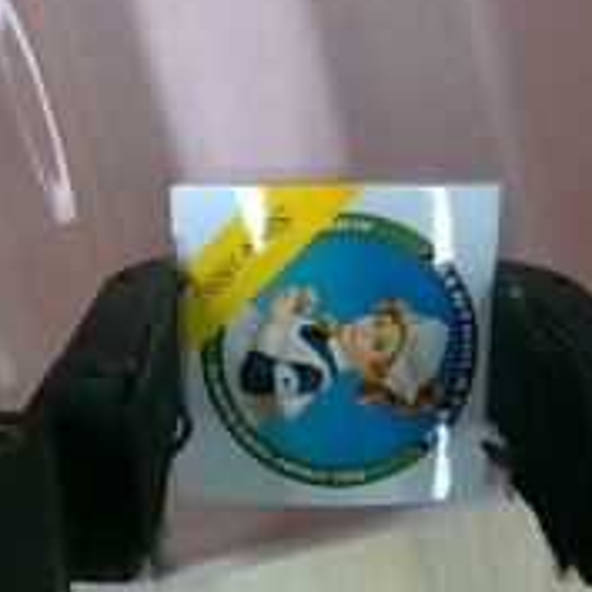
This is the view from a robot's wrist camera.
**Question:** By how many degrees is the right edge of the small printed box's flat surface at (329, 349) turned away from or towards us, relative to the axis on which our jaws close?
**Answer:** Towards us by 4 degrees.

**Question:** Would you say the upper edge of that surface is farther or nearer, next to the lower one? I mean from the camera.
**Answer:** Nearer.

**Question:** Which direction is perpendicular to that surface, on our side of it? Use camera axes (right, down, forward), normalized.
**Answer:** (-0.03, 0.18, -0.98)

